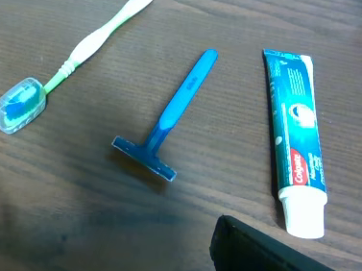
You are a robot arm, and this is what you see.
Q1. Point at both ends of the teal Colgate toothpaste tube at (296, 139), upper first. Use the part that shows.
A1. (286, 45) and (307, 238)

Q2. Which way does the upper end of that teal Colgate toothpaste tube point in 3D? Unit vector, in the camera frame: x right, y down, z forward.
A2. x=0.11, y=-0.81, z=0.57

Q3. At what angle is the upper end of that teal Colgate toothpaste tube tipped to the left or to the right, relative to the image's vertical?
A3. left by 6 degrees

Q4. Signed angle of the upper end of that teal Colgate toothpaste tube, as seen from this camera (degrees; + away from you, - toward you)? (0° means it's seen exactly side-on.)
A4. 37

